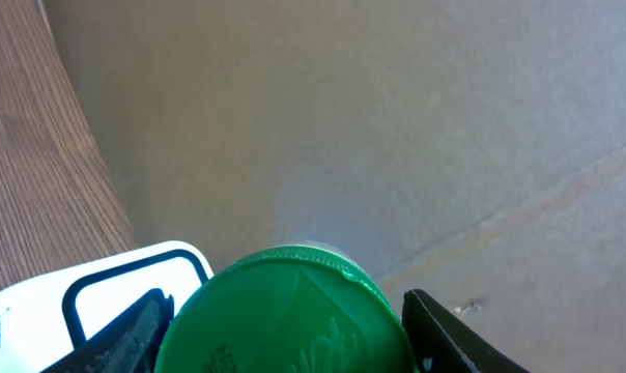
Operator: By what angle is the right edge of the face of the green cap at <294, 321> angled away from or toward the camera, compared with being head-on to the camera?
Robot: 0°
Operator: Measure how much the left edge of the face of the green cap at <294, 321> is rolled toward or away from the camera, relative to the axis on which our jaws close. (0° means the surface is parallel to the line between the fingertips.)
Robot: 0°
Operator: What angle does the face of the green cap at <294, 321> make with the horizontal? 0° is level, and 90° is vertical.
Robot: 67°
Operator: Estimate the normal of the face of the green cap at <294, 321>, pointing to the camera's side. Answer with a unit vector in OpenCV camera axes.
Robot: x=0.05, y=-0.14, z=-0.99
